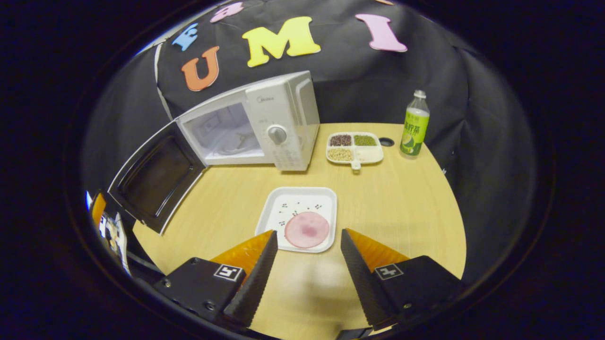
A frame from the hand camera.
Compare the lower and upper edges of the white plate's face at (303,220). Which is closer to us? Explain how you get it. Normal (right, down, forward): [-0.21, -0.72, -0.66]
Result: the lower edge
